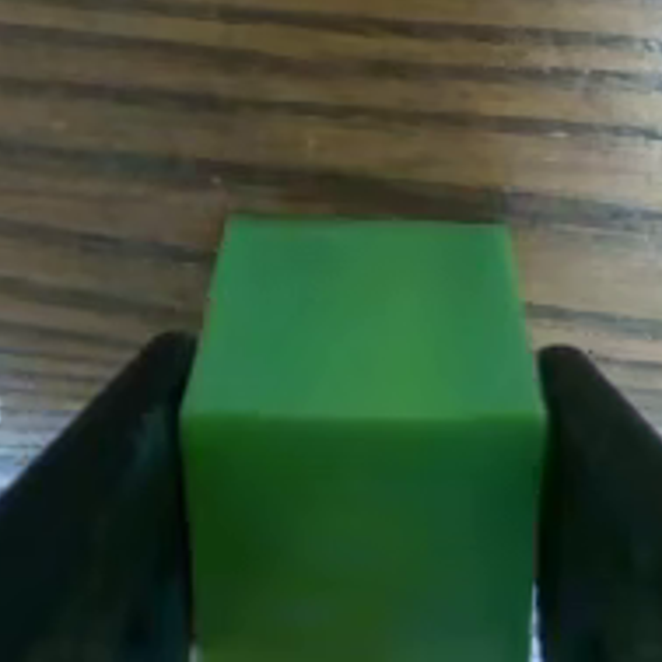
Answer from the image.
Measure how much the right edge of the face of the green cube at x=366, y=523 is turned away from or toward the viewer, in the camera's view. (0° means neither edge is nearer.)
0 degrees.
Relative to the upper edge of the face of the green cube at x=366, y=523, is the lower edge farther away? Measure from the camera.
Yes.
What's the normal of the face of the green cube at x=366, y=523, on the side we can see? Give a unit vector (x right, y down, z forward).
[-0.02, 0.50, -0.87]
